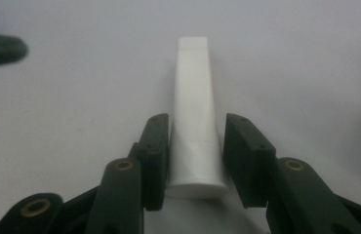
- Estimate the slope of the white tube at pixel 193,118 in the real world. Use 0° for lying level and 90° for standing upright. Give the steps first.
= Ends: lower 194,198; upper 192,37
Axis, upper to lower (right, down, forward): (-0.02, 0.83, -0.56)
Up: (-0.05, -0.50, -0.86)
Result: 4 deg
